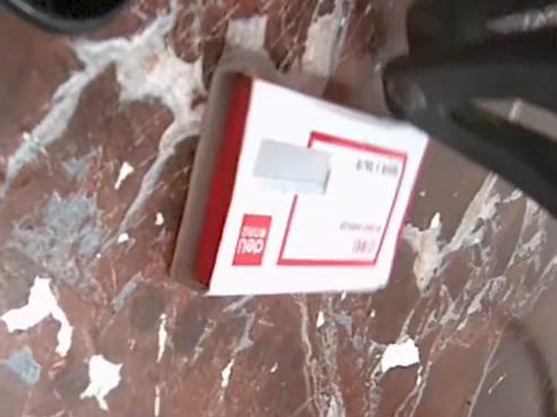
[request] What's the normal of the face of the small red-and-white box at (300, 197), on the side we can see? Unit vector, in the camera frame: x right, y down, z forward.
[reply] x=0.74, y=0.26, z=-0.62
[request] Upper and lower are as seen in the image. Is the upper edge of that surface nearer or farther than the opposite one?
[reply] nearer
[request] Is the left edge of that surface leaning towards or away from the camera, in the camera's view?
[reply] towards the camera
